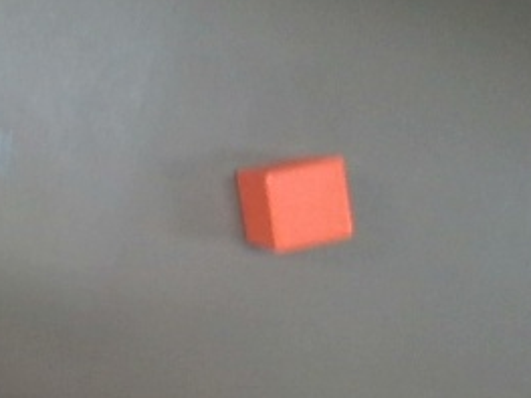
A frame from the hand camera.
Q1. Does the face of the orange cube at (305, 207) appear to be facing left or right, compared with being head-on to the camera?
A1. Right

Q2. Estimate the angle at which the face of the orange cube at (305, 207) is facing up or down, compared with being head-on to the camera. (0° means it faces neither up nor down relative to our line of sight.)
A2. 4° down

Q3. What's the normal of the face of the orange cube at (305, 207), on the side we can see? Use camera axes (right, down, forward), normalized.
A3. [0.43, 0.05, -0.90]

